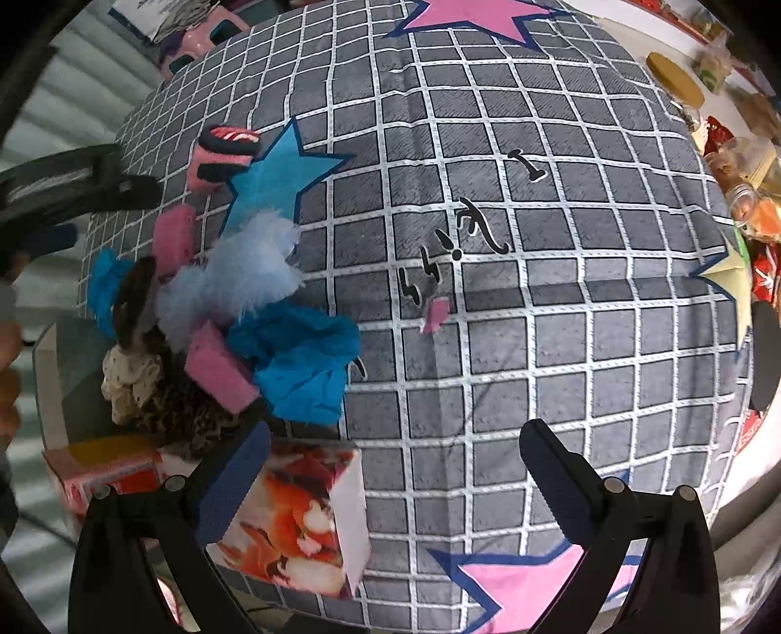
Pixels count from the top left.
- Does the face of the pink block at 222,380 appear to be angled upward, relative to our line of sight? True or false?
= false
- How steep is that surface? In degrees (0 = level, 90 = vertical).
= 18°
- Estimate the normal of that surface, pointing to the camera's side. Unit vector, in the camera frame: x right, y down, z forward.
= [0.04, 0.15, -0.99]
